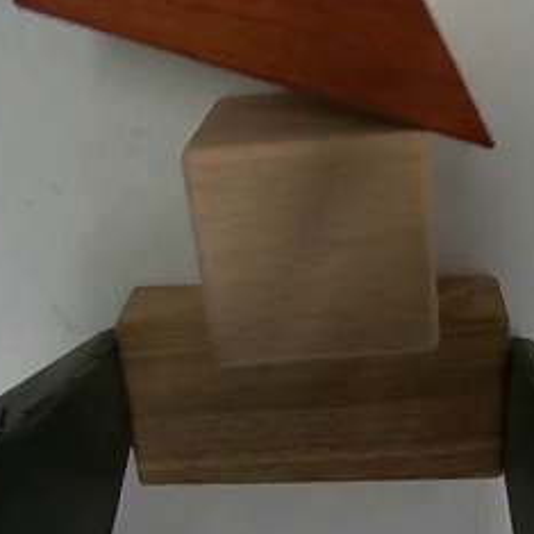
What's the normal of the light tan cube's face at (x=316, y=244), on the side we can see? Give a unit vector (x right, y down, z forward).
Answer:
(-0.10, 0.41, -0.90)
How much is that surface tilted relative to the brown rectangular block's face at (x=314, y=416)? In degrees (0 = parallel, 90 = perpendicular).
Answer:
3°
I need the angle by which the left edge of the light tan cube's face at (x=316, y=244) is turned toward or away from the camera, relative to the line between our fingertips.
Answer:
0°
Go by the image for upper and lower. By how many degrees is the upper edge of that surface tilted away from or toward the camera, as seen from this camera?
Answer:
Toward the camera by 23°
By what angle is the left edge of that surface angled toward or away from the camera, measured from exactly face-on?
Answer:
Away from the camera by 3°
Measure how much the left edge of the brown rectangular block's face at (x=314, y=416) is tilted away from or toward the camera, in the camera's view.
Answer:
Away from the camera by 4°
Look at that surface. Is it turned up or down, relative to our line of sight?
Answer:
Down
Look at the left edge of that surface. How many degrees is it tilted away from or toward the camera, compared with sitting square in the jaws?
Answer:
0°
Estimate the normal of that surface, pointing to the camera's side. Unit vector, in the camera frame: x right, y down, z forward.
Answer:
(-0.11, 0.36, -0.93)
